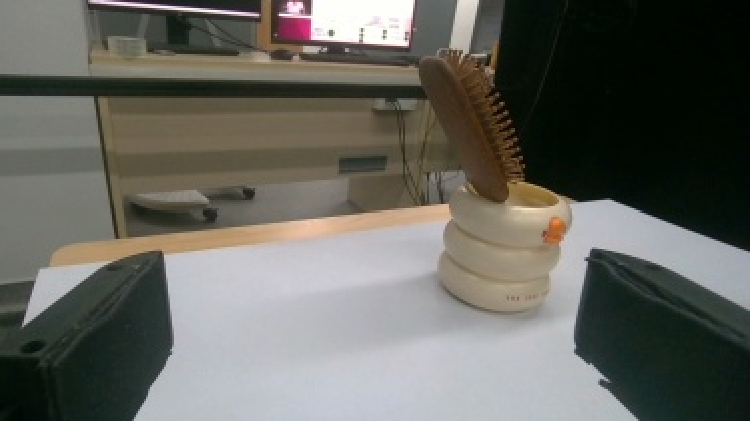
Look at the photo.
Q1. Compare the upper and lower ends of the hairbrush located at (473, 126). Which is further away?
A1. Lower

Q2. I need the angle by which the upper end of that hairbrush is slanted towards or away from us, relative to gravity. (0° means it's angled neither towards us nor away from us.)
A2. 11° towards

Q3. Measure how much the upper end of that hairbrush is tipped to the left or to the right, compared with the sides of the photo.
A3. 23° left

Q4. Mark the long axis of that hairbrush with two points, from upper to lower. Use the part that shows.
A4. (441, 48) and (505, 201)

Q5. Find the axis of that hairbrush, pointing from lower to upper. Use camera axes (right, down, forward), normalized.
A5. (-0.45, -0.82, -0.35)

